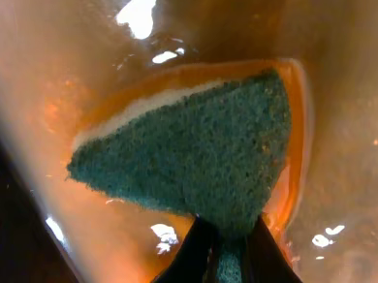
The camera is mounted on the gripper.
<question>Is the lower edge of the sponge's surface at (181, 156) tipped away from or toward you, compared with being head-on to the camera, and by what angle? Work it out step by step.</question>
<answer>Normal (right, down, forward): (-0.24, 0.24, -0.94)
Result: away by 17°</answer>
